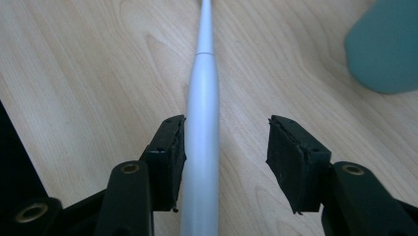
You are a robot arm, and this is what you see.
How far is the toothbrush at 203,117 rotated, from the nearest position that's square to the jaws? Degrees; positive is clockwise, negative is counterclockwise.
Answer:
1
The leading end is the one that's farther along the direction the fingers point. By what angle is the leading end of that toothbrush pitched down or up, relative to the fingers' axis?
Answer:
up by 56°
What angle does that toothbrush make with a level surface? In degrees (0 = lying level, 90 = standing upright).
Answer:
5°
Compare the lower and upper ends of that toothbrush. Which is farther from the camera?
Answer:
upper
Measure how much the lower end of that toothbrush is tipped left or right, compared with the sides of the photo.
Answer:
left by 2°
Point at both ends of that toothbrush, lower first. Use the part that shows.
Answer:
199,235 and 206,0
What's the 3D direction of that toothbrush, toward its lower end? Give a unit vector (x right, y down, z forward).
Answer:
[-0.02, 0.96, -0.27]
